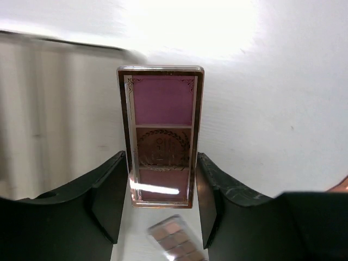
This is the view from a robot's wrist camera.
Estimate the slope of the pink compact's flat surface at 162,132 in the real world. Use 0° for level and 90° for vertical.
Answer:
9 degrees
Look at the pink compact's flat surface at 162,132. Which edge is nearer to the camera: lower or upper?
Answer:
upper
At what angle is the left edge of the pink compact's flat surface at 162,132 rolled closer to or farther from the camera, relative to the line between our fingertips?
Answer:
farther by 2 degrees
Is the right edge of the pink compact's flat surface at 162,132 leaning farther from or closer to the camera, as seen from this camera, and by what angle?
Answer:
closer by 5 degrees
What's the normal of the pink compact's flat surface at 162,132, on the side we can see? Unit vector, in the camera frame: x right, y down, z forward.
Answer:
[-0.02, 0.48, -0.88]
